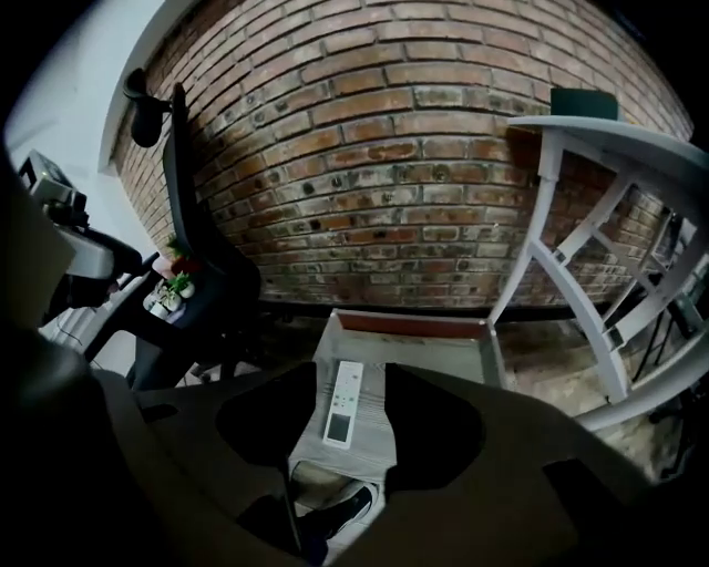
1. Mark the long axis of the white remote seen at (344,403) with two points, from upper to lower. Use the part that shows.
(353,361) and (334,447)
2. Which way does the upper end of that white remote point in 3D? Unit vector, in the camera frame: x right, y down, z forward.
(0.18, -0.75, 0.64)
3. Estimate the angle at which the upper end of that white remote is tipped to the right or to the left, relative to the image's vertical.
Right by 12 deg.
